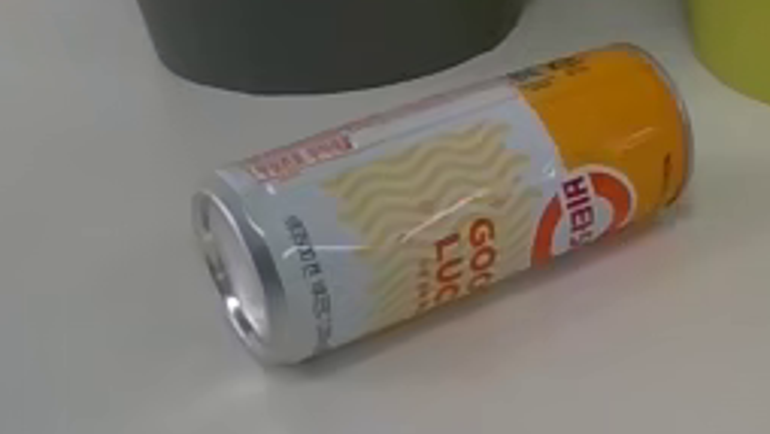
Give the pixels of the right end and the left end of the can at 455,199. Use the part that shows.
685,112 and 217,289

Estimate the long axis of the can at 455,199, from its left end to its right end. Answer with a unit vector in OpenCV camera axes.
x=0.89, y=-0.34, z=0.30

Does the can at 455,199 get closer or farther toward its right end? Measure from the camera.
Farther.

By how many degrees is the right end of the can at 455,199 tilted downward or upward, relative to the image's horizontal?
21° upward.

